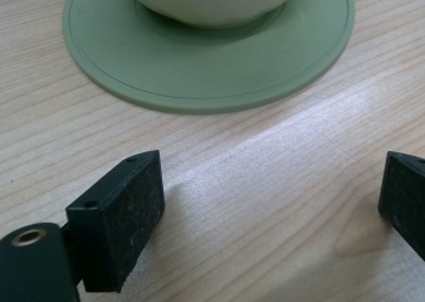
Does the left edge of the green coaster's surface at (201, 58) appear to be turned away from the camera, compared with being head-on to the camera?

Yes

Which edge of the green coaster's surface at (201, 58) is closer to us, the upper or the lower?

Lower

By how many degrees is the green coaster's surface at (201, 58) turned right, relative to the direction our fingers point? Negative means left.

-1

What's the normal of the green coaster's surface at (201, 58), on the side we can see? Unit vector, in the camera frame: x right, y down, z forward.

(-0.11, -0.45, -0.89)

